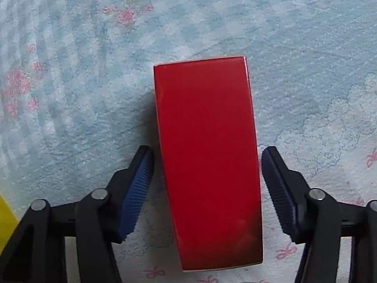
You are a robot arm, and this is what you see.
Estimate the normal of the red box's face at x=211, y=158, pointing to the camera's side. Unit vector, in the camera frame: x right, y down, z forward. x=-0.08, y=0.11, z=-0.99
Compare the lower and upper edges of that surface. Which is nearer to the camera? Upper.
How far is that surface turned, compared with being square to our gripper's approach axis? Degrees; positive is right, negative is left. 0
